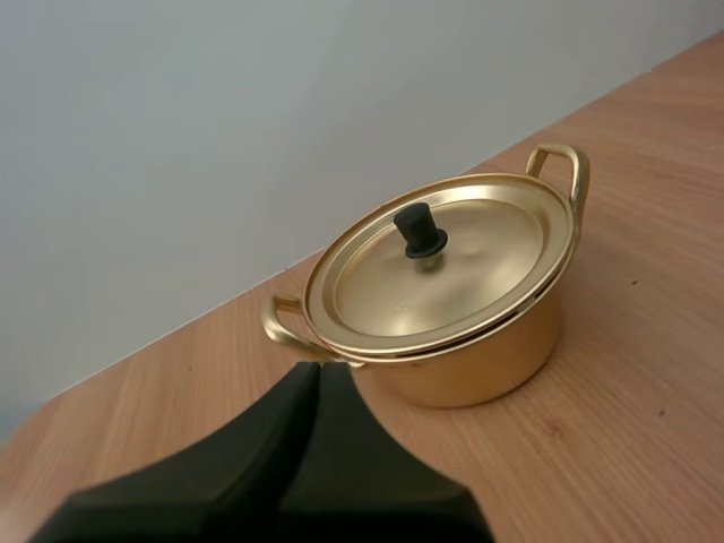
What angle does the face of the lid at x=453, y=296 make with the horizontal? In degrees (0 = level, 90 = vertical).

3 deg

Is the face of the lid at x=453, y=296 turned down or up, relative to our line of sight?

up

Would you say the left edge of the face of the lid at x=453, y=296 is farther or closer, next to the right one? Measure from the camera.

farther

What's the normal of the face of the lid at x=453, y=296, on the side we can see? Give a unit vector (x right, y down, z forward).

x=-0.44, y=-0.77, z=-0.47

